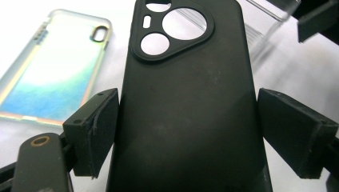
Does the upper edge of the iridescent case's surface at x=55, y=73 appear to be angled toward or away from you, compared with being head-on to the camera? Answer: Away
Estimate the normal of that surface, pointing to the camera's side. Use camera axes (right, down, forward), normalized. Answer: [0.24, -0.51, -0.83]
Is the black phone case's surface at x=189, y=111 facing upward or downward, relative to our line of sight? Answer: Up
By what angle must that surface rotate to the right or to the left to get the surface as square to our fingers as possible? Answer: Turn it left by 1 degree
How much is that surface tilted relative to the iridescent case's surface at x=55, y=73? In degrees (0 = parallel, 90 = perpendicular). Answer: 16 degrees
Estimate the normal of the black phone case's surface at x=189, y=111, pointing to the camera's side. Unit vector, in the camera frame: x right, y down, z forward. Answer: [0.02, -0.37, -0.93]
